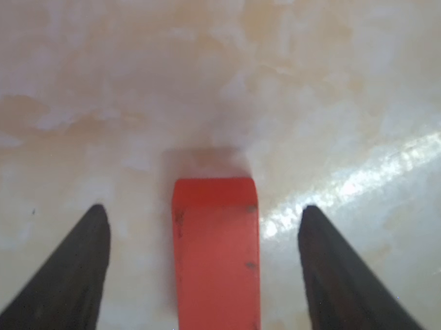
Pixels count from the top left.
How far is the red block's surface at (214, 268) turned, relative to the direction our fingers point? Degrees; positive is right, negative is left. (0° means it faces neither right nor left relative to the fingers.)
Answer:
-1
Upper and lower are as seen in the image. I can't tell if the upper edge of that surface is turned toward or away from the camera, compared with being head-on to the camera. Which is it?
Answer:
Toward the camera
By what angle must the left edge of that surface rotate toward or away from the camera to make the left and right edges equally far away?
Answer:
Turn it 1 deg away from the camera
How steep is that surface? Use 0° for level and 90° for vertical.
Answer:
2 deg
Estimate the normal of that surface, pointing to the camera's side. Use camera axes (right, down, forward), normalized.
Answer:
(0.03, 0.47, -0.88)
